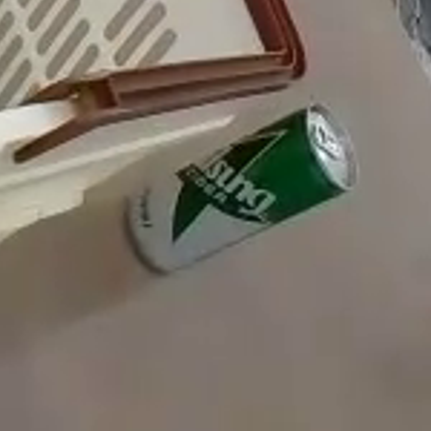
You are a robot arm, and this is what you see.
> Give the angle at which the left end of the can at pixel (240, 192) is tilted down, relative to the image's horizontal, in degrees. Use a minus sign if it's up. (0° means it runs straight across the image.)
26
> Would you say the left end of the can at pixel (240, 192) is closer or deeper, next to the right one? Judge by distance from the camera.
deeper
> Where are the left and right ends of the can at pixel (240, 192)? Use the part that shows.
(135, 245) and (347, 142)
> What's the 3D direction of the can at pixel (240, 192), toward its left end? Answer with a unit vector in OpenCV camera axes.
x=-0.79, y=0.38, z=0.48
